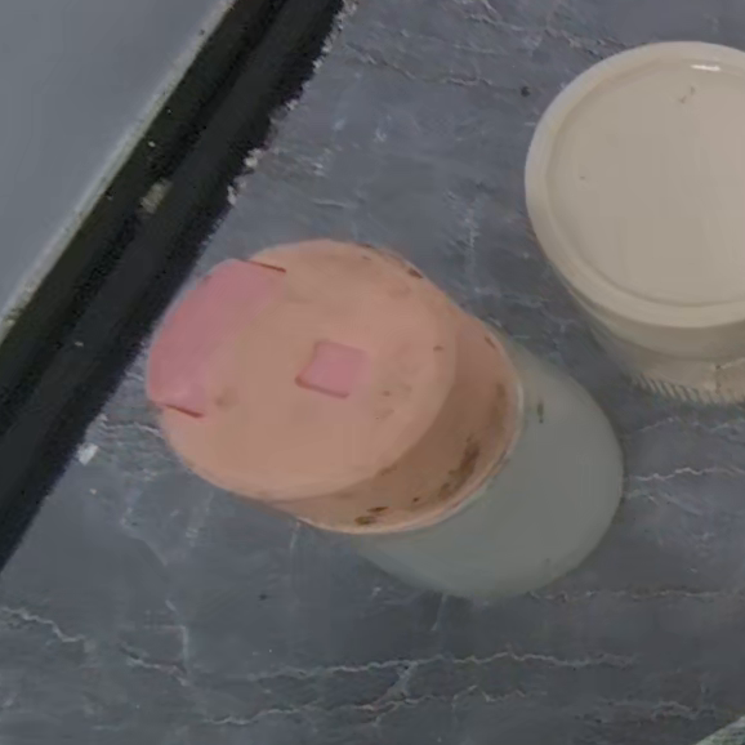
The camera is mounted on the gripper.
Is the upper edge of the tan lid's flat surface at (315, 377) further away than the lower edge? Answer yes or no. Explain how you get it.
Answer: Normal (right, down, forward): (-0.37, -0.24, -0.90)
Result: yes
